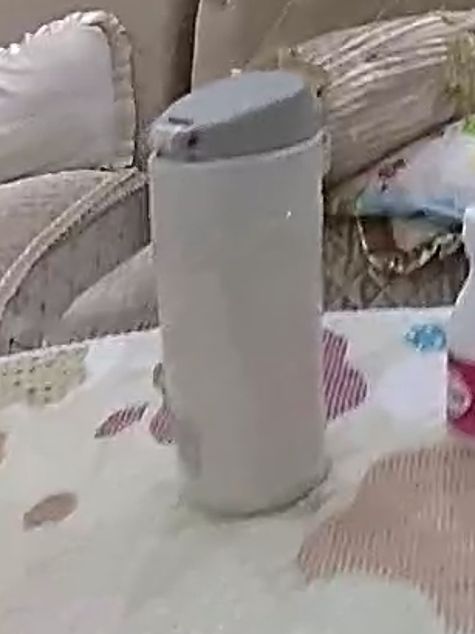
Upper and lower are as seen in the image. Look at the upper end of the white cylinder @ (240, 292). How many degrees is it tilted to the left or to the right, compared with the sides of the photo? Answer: 1 degree to the left.
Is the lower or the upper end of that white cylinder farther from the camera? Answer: The lower end.
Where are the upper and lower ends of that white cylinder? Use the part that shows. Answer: (245, 75) and (251, 513)
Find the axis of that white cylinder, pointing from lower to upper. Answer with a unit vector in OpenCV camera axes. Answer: [-0.07, -0.91, -0.40]
